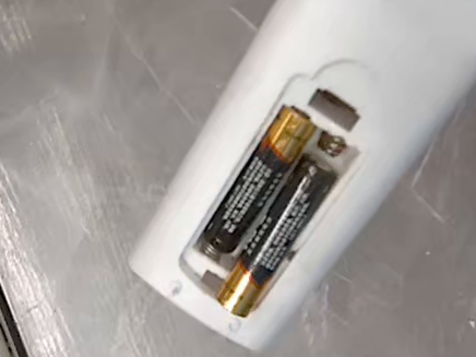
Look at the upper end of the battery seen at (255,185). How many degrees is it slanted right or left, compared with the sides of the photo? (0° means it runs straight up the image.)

Right by 33 degrees.

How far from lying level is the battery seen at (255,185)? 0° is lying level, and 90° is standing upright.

28 degrees.

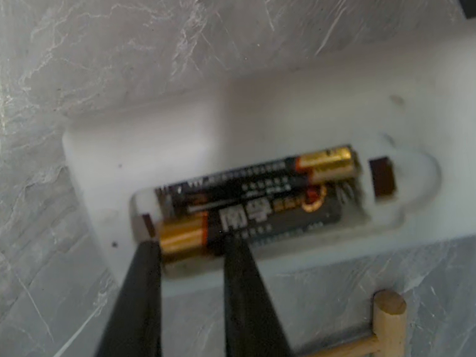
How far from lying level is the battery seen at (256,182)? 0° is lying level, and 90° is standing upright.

23 degrees.

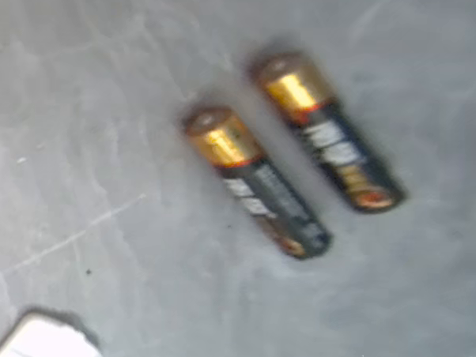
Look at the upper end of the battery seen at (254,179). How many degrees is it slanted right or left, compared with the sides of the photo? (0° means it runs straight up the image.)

Left by 38 degrees.

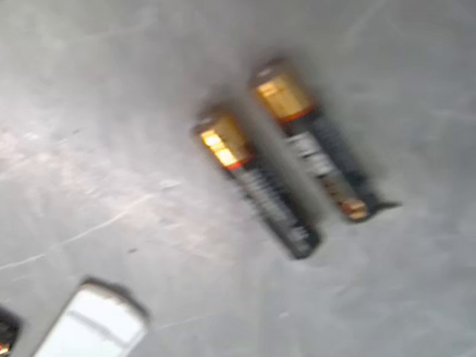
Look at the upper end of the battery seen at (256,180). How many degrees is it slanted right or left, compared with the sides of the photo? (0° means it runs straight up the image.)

Left by 37 degrees.

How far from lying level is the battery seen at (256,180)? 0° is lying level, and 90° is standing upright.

1 degree.

